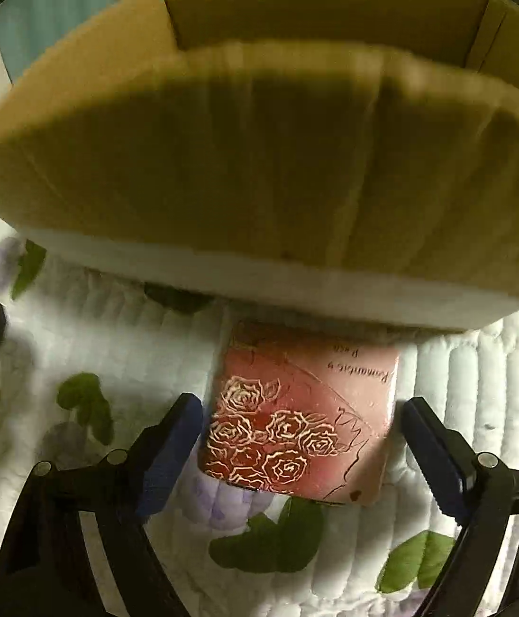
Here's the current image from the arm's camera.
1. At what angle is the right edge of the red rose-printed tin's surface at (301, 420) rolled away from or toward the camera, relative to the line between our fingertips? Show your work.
Normal (right, down, forward): x=-0.14, y=-0.34, z=-0.93
Line between the fingertips: x=0.99, y=0.00, z=-0.14
Result: 0 degrees
